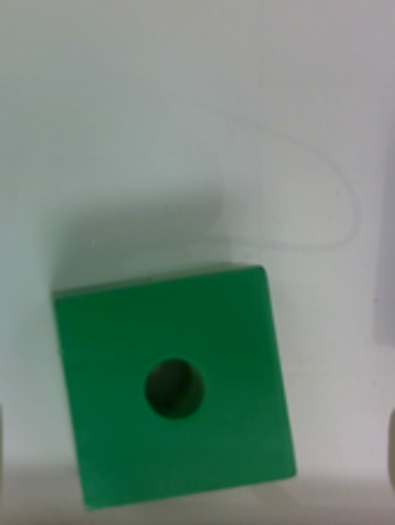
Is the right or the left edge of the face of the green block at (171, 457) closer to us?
left
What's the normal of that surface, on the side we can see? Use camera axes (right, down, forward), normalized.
x=0.20, y=0.03, z=-0.98
